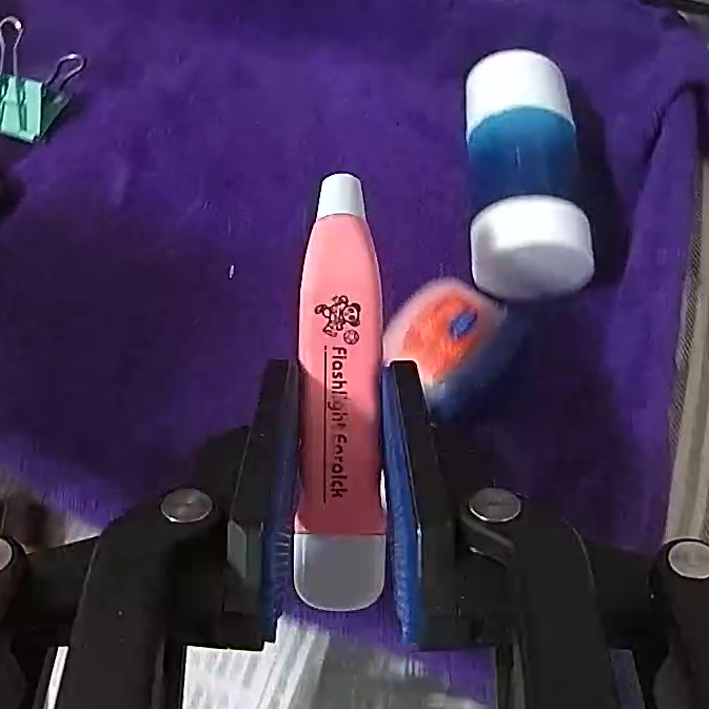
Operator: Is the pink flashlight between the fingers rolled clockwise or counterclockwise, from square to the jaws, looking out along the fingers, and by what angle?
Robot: Counterclockwise by 1 degree
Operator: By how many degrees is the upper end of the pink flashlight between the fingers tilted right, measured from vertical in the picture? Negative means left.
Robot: -1
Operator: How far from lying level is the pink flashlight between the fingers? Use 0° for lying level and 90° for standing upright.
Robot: 6 degrees
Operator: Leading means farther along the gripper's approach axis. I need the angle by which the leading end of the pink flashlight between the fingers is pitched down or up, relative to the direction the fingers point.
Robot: Up by 47 degrees
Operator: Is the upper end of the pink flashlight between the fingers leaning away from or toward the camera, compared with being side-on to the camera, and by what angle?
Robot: Away from the camera by 14 degrees
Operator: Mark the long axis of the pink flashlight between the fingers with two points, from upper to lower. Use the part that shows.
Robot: (338, 173) and (343, 611)
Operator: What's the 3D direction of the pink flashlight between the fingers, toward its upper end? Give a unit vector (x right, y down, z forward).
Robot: (-0.02, -0.96, 0.27)
